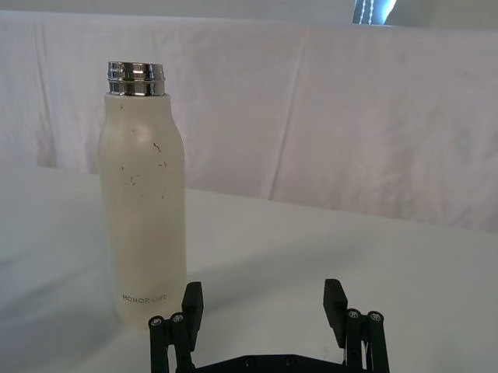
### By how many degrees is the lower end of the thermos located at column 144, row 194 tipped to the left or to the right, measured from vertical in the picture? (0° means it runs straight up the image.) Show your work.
Ends: lower column 152, row 325; upper column 136, row 62
Result: 3 degrees to the right.

